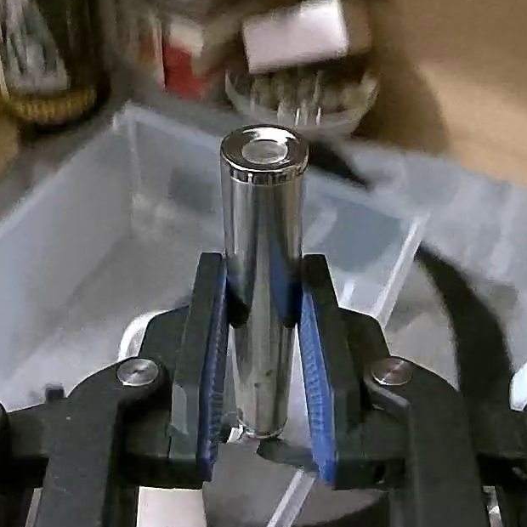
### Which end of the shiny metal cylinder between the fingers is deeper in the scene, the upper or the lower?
lower

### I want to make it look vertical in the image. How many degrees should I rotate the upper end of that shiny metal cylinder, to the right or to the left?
turn it 1° left

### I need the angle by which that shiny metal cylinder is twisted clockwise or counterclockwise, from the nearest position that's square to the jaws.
0°

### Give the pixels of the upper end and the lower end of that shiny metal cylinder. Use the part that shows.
(268, 124) and (260, 440)

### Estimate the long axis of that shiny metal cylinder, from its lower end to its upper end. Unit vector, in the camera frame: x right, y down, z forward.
[0.02, -0.78, -0.62]

